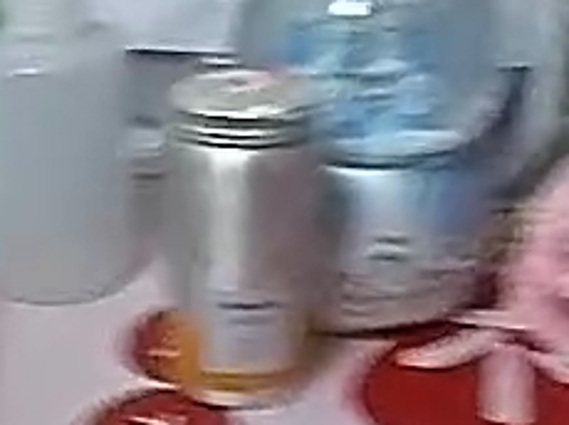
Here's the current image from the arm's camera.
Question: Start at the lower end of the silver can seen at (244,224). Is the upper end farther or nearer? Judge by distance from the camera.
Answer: Nearer

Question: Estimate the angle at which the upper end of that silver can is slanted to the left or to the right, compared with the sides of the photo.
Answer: 3 degrees left

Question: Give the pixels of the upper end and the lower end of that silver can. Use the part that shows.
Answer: (237,56) and (254,394)

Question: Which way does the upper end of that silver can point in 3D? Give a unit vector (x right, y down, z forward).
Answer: x=-0.05, y=-0.95, z=-0.30

